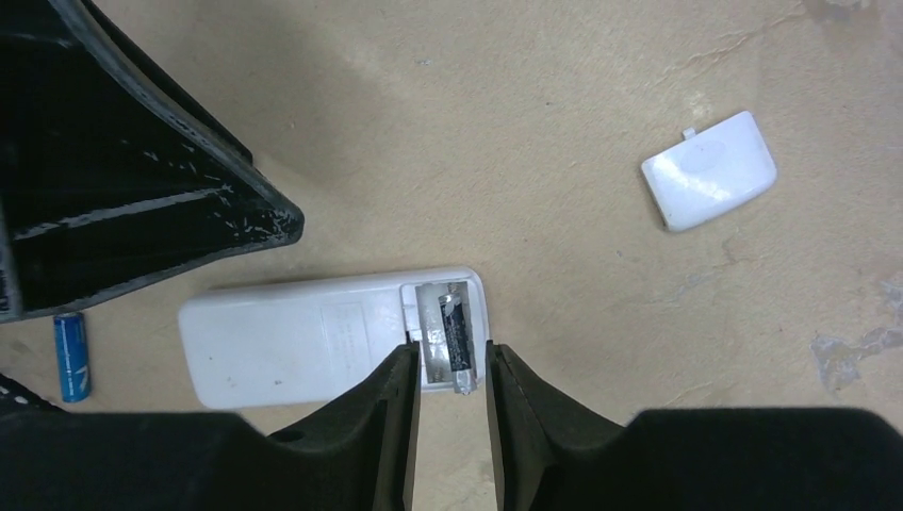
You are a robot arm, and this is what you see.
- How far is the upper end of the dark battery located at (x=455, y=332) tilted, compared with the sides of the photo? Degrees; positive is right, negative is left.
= -10
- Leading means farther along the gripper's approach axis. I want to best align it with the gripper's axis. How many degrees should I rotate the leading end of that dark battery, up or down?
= Turn it 45 deg down.
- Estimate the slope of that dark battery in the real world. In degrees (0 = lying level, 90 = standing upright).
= 10 deg.
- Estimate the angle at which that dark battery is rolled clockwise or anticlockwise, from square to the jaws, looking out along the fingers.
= 14 deg anticlockwise.
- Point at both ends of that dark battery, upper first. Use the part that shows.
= (x=449, y=294) and (x=462, y=370)
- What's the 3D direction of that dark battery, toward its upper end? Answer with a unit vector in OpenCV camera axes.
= [-0.17, -0.99, -0.01]
